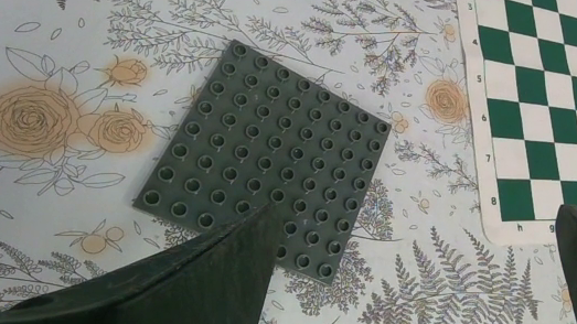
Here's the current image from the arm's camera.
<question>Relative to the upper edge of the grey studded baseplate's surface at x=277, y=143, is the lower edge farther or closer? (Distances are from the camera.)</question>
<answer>Closer</answer>
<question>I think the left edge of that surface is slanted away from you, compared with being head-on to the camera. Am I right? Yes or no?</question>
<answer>No</answer>
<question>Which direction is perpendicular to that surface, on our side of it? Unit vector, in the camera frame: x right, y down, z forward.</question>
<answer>x=0.24, y=-0.25, z=-0.94</answer>
